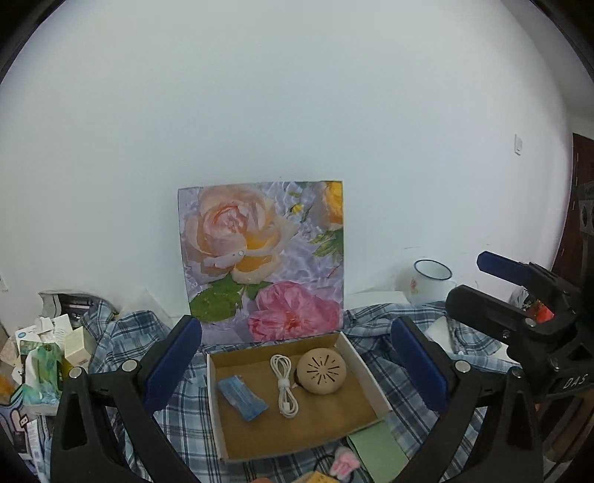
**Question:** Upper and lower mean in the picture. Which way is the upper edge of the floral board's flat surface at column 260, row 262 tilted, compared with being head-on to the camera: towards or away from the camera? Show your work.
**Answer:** Normal (right, down, forward): x=0.18, y=0.10, z=-0.98
Result: towards

